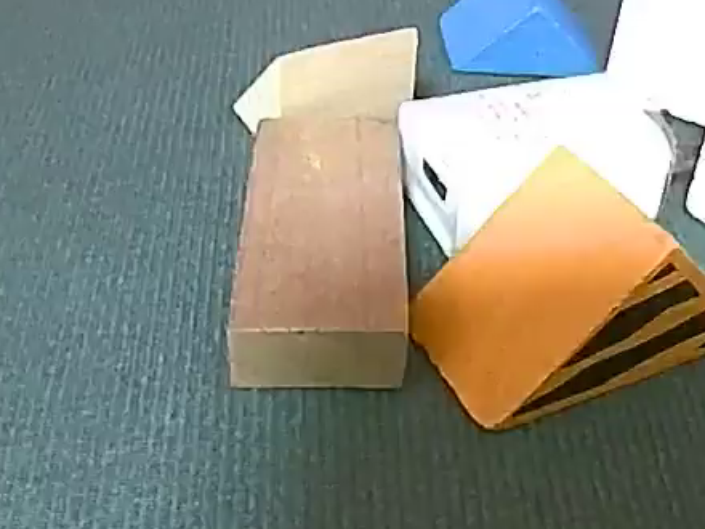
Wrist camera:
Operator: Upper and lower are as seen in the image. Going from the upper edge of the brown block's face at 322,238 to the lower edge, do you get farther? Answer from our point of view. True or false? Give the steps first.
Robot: Normal (right, down, forward): (0.02, -0.75, -0.66)
Result: False.
